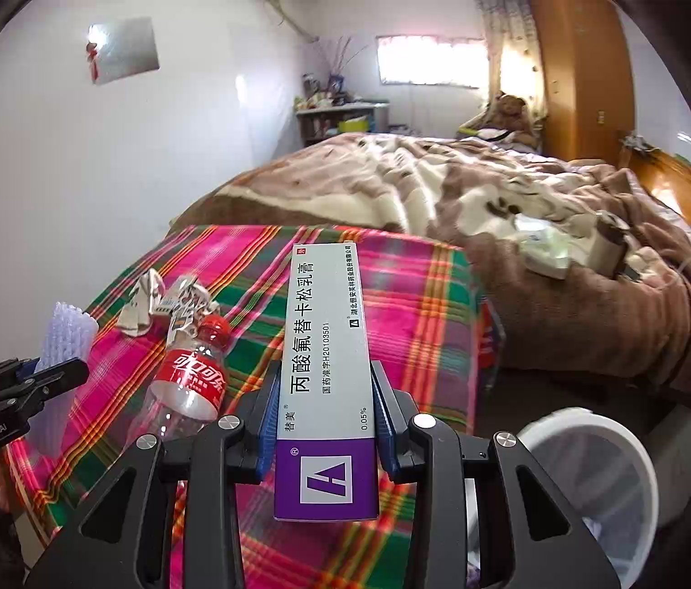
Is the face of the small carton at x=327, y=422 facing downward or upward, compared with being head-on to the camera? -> upward
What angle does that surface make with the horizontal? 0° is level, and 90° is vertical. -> 9°
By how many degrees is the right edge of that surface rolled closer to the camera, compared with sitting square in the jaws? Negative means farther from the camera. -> 5
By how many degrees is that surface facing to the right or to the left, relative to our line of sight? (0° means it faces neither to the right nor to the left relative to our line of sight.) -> 3° to the left
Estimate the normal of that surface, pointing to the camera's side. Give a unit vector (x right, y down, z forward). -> x=-0.01, y=-0.67, z=-0.75
